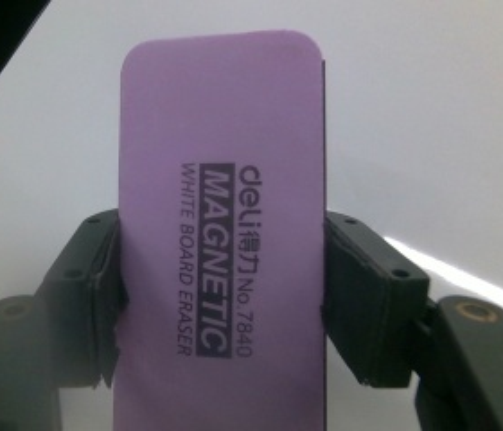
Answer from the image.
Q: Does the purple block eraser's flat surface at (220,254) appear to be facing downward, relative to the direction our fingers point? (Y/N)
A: N
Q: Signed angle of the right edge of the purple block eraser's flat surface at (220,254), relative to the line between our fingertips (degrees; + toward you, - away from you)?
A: 8
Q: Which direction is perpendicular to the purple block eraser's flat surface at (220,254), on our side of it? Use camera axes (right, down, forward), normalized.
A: x=0.04, y=0.03, z=-1.00
